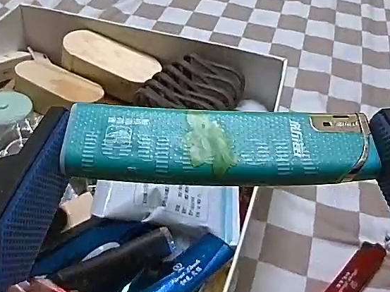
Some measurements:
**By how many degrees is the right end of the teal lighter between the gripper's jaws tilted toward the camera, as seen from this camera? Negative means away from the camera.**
-4

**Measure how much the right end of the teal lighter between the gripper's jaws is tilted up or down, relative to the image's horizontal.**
down by 1°

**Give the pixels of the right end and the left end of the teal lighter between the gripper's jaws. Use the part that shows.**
(380, 146) and (61, 139)

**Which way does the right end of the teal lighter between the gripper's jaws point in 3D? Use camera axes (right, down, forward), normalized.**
(1.00, 0.03, 0.01)

